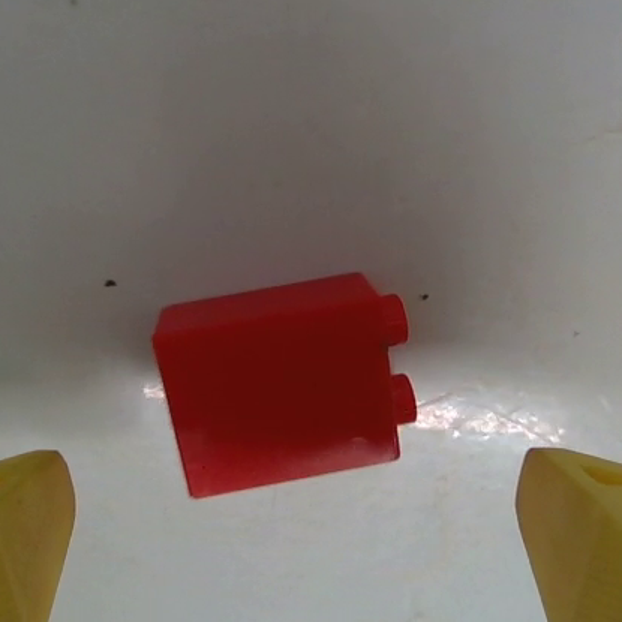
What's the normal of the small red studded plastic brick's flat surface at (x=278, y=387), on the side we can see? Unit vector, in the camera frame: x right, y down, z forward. x=0.13, y=0.32, z=-0.94
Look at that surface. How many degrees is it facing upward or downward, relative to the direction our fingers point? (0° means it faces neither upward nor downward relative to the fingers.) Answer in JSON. {"direction": "up", "degrees": 12}
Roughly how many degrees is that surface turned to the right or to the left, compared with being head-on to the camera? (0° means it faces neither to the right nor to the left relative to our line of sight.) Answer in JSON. {"direction": "right", "degrees": 5}
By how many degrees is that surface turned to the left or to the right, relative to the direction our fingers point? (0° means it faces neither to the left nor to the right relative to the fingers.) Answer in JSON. {"direction": "right", "degrees": 6}
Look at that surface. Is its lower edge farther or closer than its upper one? farther
